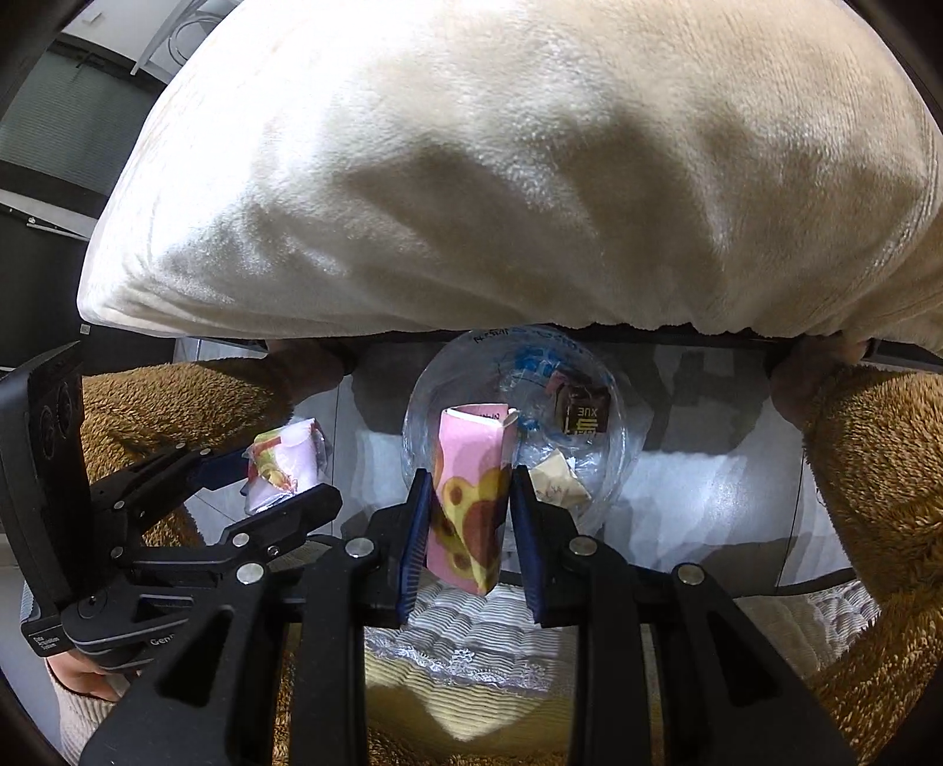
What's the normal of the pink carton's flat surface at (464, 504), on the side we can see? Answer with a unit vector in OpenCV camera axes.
x=-0.55, y=0.02, z=-0.83
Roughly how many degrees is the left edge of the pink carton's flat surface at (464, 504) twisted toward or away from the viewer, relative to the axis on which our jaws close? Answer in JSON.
{"direction": "away", "degrees": 34}
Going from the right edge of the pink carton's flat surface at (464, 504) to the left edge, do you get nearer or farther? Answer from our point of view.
Farther
